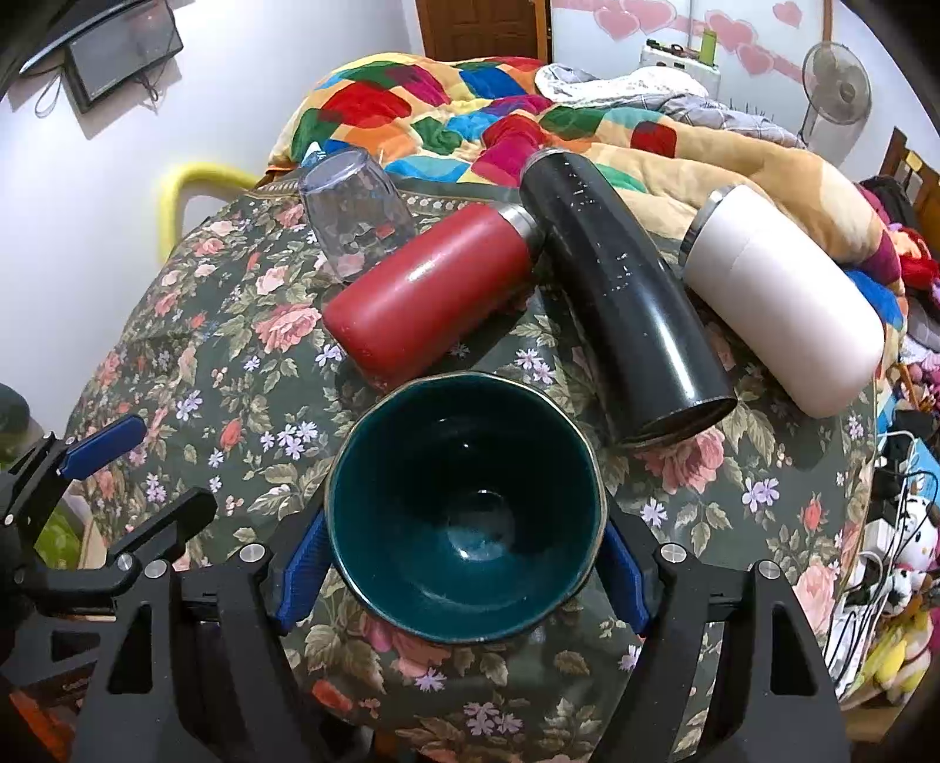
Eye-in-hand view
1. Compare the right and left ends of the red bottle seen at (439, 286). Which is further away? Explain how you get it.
Ends: right (530, 216); left (351, 361)
Axis, left to right (right, down, forward): [0.71, -0.67, 0.22]
Result: right
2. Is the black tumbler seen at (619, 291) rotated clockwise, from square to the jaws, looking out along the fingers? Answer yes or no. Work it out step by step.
Ends: upper (537, 153); lower (680, 441)
Axis, lower to upper (right, down, forward): [-0.15, -0.87, 0.46]
Fingers: [-0.03, -0.24, 0.97]
Result: no
